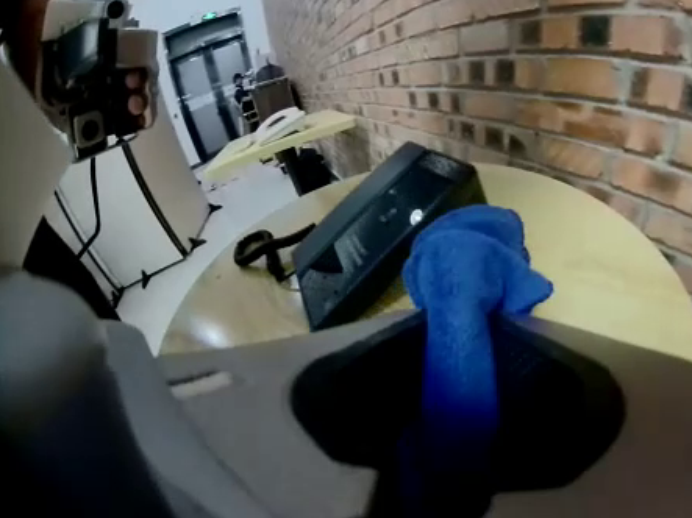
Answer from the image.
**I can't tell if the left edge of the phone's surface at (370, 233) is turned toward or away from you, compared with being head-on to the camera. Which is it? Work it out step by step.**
Normal (right, down, forward): x=-0.68, y=-0.44, z=-0.59
Result: away

